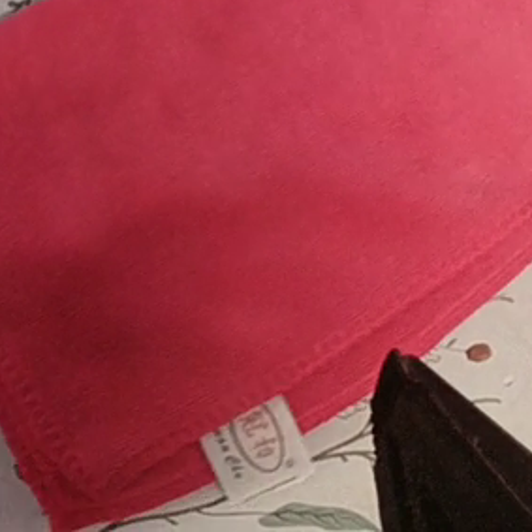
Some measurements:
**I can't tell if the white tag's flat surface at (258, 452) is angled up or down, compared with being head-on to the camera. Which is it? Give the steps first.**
Normal (right, down, forward): x=0.22, y=0.10, z=-0.97
Result: down

